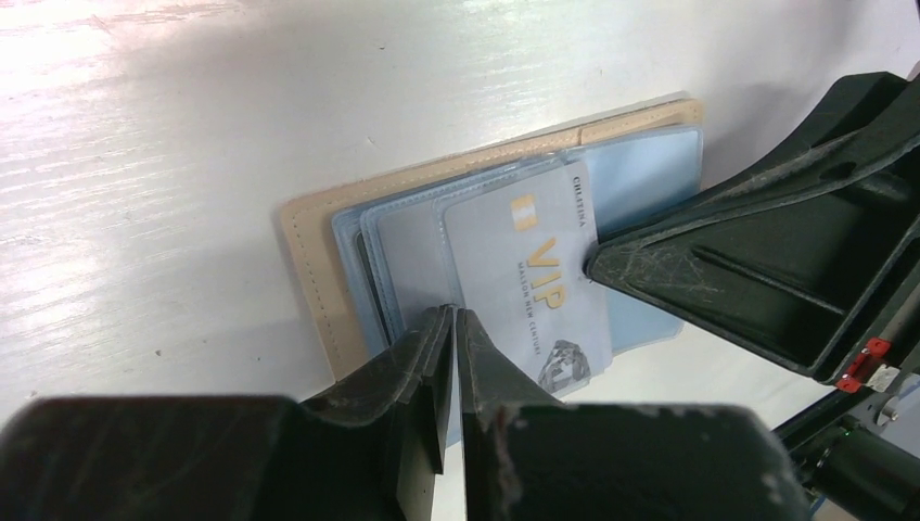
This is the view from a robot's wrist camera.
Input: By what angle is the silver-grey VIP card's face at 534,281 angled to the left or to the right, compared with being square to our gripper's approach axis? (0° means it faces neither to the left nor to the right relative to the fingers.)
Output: Right by 28°.
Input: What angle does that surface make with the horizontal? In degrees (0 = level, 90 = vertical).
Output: 4°.
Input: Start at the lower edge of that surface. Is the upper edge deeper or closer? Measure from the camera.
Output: Closer.
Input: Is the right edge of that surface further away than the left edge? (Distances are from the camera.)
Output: Yes.
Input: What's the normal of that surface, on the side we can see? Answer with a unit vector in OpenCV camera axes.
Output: (0.38, 0.29, -0.88)
